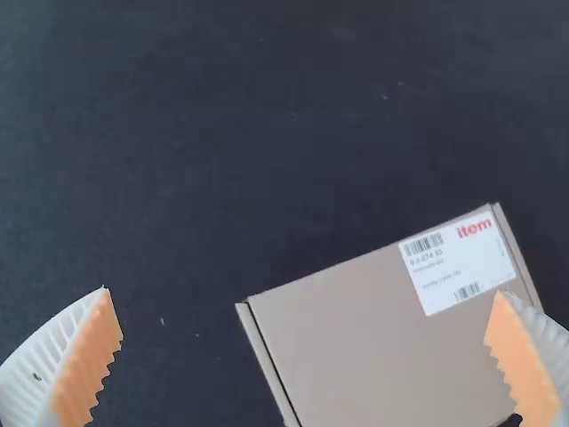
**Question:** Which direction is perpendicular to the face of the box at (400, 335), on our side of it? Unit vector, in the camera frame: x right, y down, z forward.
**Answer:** x=0.05, y=-0.30, z=-0.95

